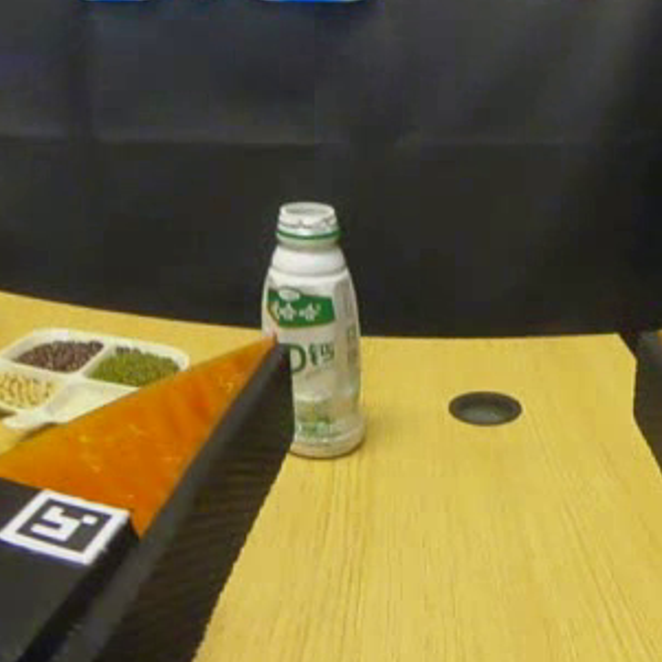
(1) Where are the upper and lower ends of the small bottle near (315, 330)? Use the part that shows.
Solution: (300, 203) and (336, 456)
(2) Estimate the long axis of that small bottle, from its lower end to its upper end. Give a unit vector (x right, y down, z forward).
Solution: [-0.09, -0.93, -0.36]
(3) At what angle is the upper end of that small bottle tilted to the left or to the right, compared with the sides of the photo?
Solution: Left by 8 degrees.
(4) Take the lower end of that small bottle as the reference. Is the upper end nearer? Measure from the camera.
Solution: Yes.
